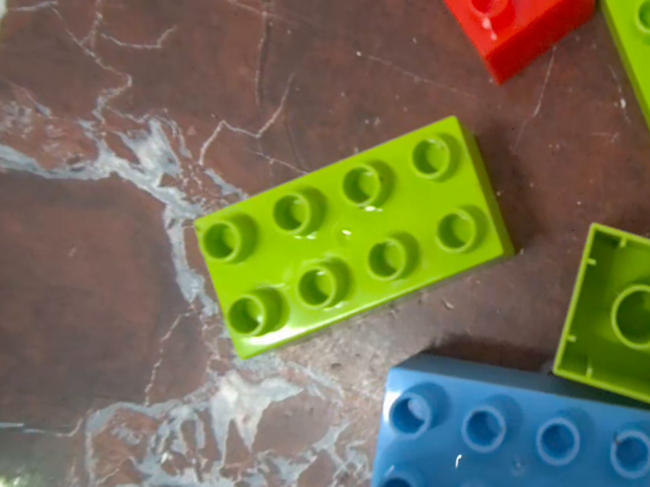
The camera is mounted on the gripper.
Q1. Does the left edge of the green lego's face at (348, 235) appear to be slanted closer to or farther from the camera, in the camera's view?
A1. Farther

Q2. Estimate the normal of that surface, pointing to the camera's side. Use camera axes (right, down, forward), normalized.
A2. x=-0.46, y=-0.06, z=-0.88

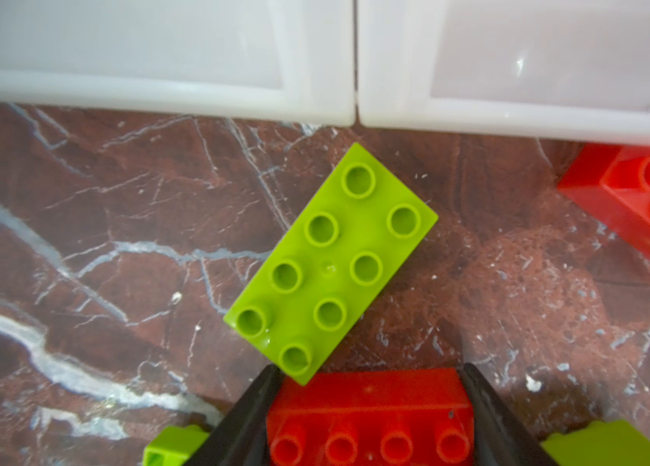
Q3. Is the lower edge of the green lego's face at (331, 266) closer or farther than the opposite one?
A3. Farther

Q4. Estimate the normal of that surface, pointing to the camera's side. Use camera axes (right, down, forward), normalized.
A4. x=-0.17, y=0.10, z=-0.98

